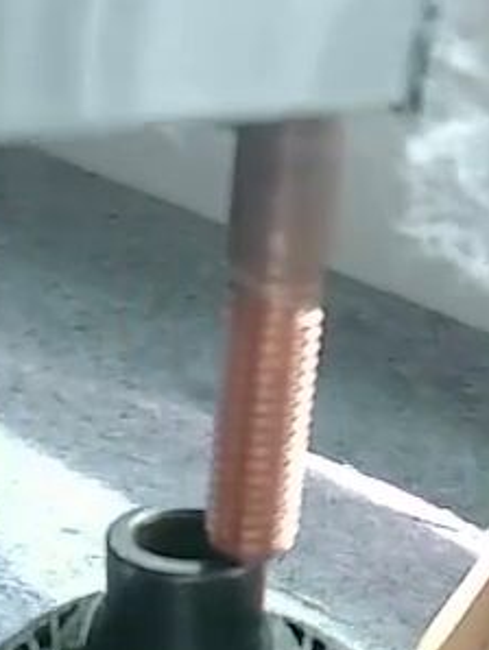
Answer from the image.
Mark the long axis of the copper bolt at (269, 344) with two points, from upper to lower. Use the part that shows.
(290, 114) and (249, 562)
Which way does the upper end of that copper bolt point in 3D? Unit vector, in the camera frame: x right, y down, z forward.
[0.08, -0.96, -0.26]
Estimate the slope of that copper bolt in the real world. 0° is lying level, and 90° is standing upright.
78°
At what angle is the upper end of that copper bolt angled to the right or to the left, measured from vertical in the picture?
5° right
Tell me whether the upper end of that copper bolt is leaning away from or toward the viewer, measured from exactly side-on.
toward
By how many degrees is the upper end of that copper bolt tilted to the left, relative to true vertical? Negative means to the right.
3
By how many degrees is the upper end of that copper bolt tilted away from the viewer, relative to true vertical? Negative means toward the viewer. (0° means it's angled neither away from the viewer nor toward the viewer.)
11
